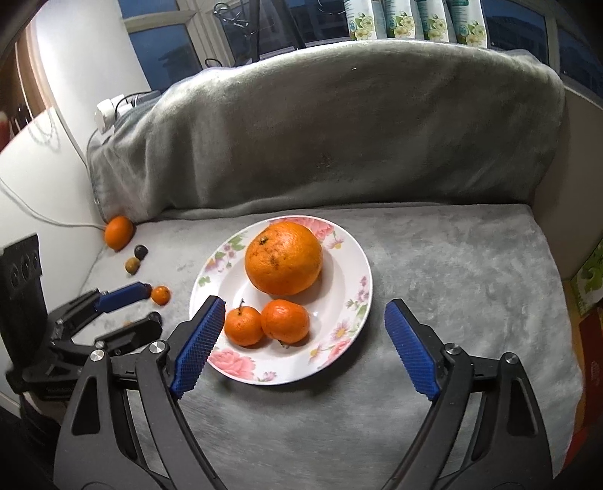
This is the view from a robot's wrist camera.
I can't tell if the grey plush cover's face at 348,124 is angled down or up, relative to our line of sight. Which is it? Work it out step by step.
Normal (right, down, forward): (-0.21, 0.78, -0.59)
Result: down
